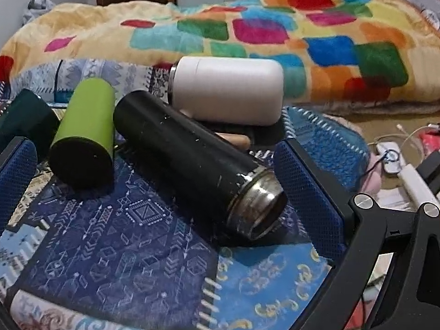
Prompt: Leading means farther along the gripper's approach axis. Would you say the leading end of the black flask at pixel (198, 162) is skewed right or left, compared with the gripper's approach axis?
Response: left

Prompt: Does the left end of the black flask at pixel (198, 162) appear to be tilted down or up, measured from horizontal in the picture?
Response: up

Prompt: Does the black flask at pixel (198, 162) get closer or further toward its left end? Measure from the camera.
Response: further

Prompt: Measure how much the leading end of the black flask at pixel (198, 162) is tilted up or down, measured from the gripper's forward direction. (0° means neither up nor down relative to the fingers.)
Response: 3° up

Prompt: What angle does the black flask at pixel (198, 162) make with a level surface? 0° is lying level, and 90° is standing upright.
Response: 3°

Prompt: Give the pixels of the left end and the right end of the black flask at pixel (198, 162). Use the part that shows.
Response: (119, 100) and (279, 218)

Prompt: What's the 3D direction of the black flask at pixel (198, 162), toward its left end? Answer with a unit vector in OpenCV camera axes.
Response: [-0.70, -0.50, 0.51]

